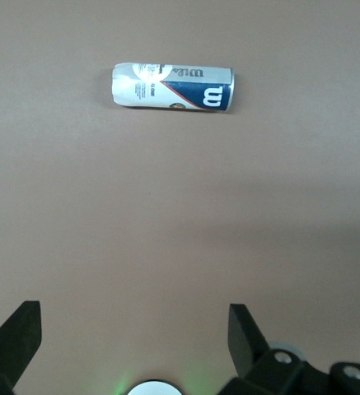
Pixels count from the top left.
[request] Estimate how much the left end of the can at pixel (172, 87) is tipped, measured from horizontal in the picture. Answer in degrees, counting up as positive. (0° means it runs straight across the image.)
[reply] 3
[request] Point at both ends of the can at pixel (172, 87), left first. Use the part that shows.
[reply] (112, 84) and (233, 90)
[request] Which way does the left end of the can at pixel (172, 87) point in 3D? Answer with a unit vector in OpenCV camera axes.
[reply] (-1.00, -0.07, -0.02)
